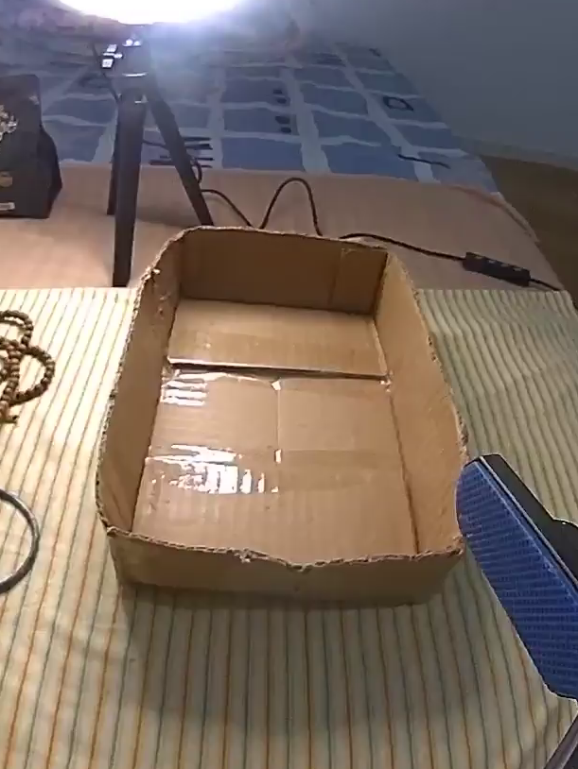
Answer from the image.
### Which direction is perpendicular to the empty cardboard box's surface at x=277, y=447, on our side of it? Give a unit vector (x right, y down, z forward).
(0.12, -0.71, -0.69)

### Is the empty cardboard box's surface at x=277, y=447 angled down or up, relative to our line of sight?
Up.

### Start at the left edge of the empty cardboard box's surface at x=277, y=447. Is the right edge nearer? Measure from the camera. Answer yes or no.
No.

